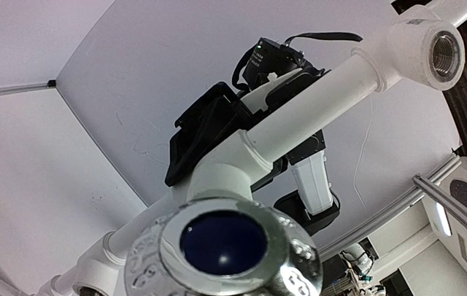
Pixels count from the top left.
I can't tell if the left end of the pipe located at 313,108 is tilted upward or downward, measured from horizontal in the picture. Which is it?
Down
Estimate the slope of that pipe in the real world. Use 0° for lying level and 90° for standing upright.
86°
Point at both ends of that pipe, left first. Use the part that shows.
255,150 and 371,66
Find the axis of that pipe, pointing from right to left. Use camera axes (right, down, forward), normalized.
[-0.75, 0.57, 0.33]
